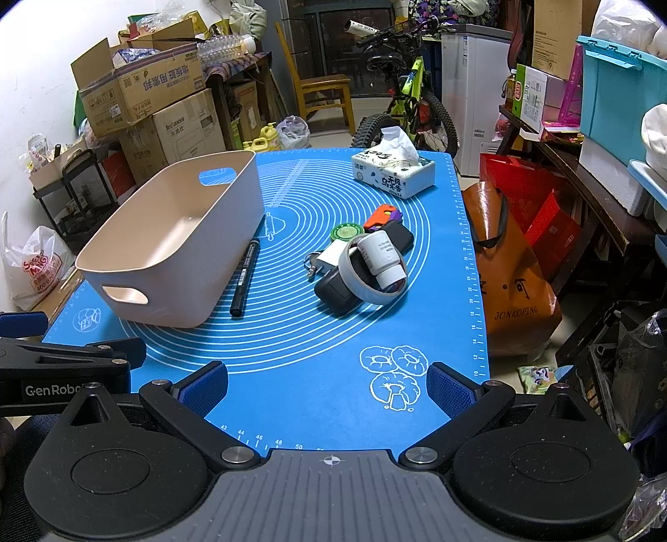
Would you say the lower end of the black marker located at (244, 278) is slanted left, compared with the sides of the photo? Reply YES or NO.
YES

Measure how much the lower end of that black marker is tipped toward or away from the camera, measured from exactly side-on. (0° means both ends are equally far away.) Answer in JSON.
{"direction": "toward", "degrees": 44}

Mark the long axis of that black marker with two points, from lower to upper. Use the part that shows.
(235, 318) and (255, 238)

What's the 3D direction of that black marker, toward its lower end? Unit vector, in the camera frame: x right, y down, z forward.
(0.01, 0.69, -0.72)

